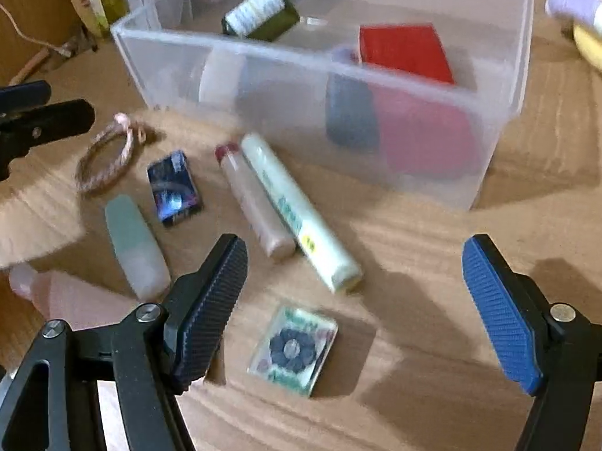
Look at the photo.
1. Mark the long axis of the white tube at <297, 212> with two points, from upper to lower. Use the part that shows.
<247, 134> and <351, 288>
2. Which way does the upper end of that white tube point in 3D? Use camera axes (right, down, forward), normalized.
(-0.47, -0.70, 0.53)
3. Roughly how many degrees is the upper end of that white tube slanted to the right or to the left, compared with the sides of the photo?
34° left.
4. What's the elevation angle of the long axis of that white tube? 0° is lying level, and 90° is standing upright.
0°.
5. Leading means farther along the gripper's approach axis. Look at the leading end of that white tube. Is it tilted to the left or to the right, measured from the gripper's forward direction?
Left.
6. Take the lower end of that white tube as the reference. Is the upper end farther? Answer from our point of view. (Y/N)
Y
